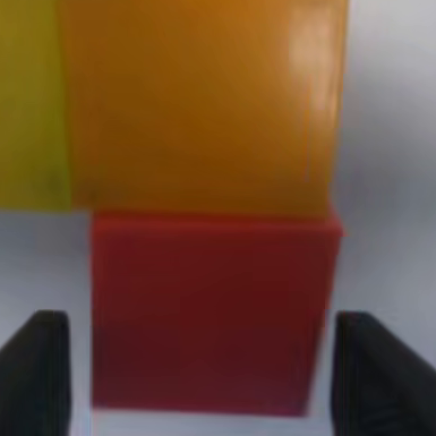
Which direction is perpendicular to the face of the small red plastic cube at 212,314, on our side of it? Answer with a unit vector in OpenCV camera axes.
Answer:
(0.02, 0.45, -0.89)
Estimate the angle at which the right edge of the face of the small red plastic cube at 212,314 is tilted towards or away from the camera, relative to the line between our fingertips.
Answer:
towards the camera by 1°
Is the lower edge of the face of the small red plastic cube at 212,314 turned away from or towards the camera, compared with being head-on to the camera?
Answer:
away from the camera
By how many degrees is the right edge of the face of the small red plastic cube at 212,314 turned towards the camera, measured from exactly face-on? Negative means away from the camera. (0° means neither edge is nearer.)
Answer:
-1
